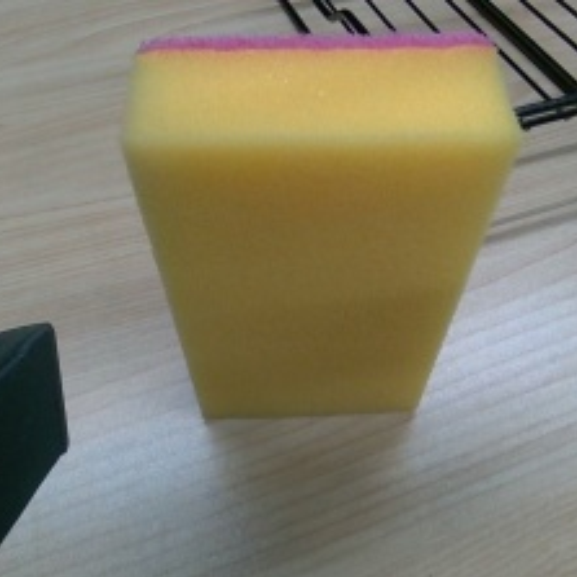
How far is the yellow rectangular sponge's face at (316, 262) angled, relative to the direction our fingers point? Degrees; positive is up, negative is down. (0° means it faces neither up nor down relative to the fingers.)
-37
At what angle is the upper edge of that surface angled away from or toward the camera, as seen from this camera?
toward the camera by 50 degrees
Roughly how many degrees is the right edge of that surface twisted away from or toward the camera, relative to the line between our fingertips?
away from the camera by 2 degrees
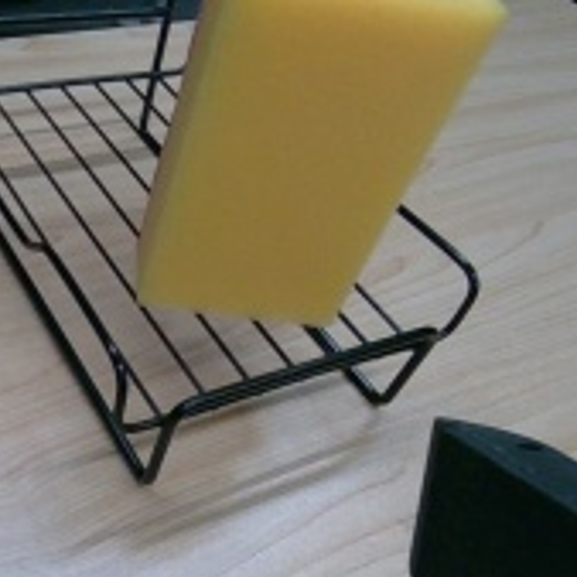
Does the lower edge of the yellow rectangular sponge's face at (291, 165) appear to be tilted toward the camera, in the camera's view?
no
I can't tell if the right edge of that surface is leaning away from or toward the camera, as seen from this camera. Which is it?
away from the camera
